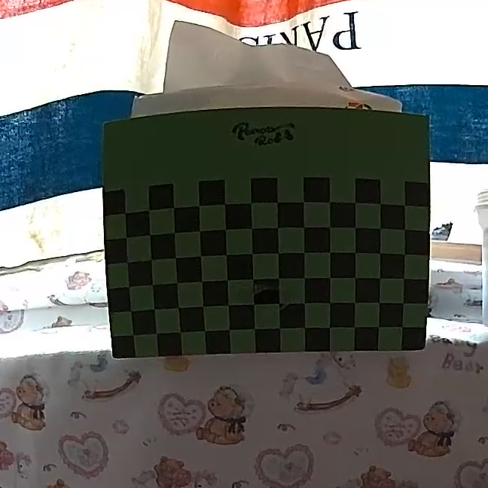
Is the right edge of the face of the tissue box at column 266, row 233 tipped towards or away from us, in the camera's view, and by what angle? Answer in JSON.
{"direction": "none", "degrees": 0}
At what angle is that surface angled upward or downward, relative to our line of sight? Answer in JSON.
{"direction": "none", "degrees": 0}
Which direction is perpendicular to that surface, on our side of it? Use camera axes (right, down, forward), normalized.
[-0.05, 0.02, -1.00]
